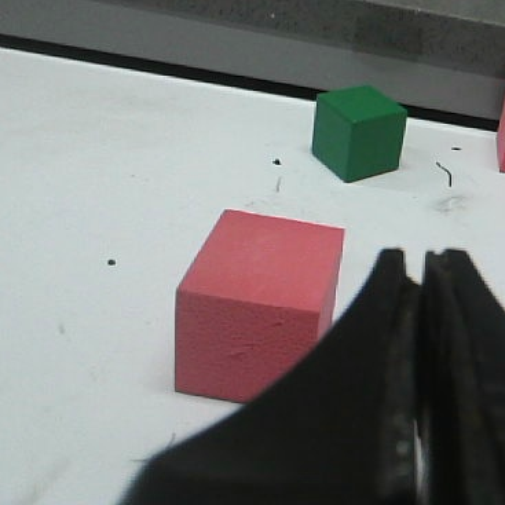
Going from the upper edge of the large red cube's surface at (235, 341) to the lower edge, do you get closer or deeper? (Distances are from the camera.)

deeper

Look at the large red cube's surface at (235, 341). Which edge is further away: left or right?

the left edge

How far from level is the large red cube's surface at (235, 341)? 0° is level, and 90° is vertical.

89 degrees

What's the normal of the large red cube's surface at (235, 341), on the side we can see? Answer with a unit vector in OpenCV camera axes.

(-0.27, 0.58, -0.77)

